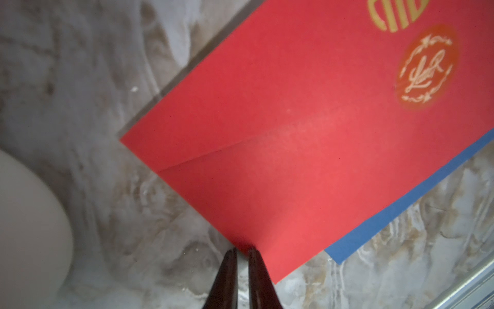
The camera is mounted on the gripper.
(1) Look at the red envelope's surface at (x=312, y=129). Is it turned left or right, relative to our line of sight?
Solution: Right
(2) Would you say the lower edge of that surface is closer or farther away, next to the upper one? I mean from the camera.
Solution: Farther away
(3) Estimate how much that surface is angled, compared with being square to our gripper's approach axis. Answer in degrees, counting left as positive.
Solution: -10
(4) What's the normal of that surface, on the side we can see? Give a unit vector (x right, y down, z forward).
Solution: x=0.18, y=0.30, z=-0.94
